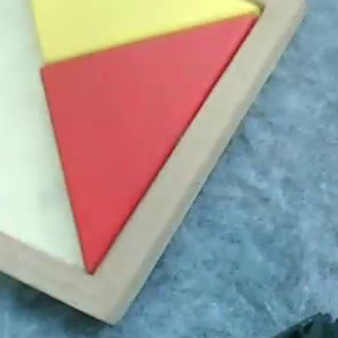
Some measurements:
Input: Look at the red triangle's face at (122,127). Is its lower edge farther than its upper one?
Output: nope
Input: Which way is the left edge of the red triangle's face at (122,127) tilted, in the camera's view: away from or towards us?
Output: away
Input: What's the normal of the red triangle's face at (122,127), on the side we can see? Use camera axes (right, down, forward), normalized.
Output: x=-0.30, y=-0.38, z=-0.87
